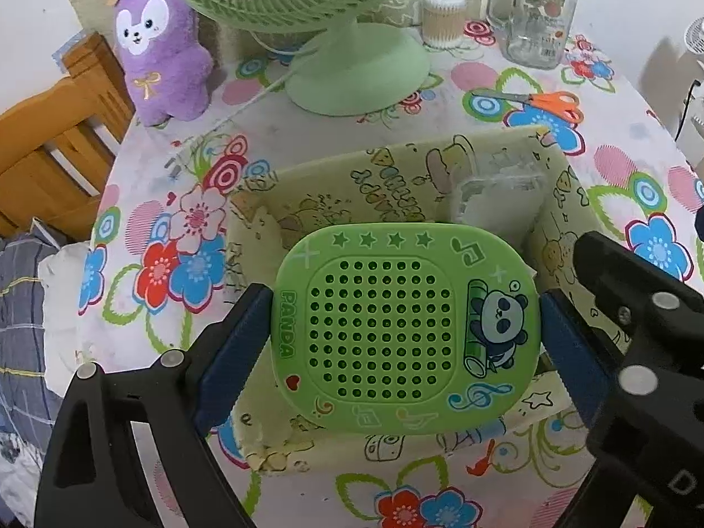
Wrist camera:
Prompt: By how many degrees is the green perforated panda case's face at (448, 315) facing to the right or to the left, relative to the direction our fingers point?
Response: 2° left.

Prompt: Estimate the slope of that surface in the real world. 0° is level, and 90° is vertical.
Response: 12°.

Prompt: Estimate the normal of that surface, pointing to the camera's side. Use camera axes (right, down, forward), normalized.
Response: x=-0.15, y=-0.17, z=-0.97

